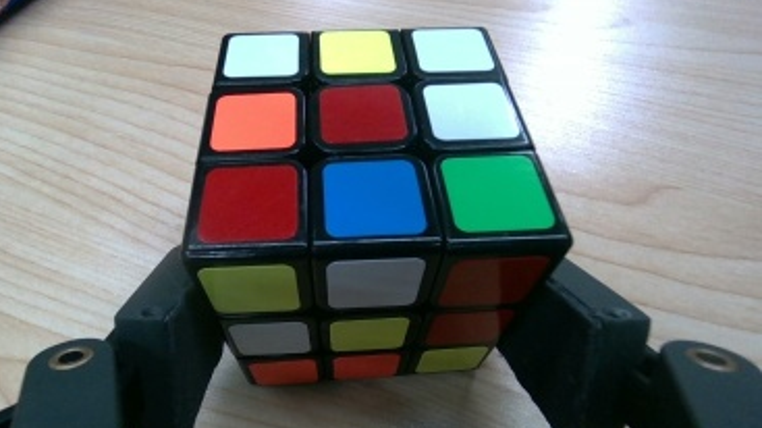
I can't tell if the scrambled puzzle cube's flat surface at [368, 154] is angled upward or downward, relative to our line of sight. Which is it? up
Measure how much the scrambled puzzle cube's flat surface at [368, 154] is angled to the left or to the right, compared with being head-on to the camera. 5 degrees right
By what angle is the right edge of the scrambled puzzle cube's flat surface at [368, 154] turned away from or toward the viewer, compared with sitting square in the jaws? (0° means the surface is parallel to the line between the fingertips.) 2 degrees toward
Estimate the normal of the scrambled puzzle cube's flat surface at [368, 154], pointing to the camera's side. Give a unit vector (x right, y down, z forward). (0.09, -0.58, -0.81)
